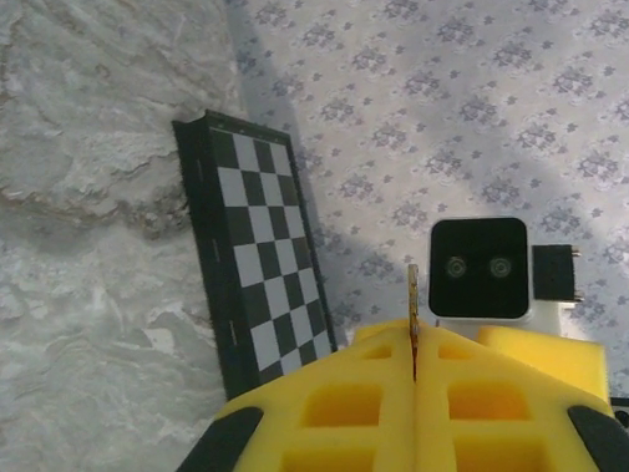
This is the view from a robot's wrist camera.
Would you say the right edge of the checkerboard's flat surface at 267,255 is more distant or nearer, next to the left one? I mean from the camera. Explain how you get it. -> Normal (right, down, forward): x=0.88, y=-0.22, z=-0.41
Result: more distant
